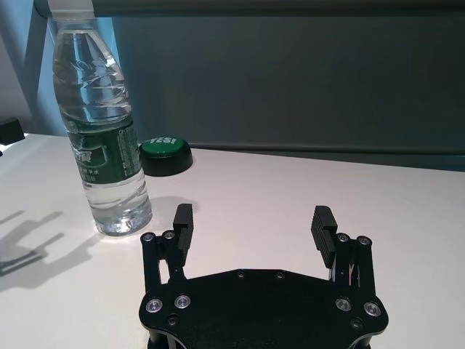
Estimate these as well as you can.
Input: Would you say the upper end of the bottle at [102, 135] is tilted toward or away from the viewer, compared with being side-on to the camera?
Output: toward the viewer
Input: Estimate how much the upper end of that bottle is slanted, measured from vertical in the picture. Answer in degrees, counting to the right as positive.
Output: -13
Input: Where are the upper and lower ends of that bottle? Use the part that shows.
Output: [75, 19] and [125, 234]
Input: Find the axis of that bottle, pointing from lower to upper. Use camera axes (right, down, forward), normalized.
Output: x=-0.02, y=-0.90, z=-0.44
